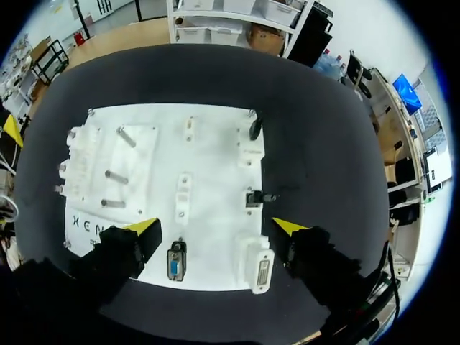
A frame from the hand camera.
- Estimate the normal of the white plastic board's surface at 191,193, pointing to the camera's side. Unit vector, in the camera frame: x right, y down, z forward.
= (0.15, -0.25, -0.96)
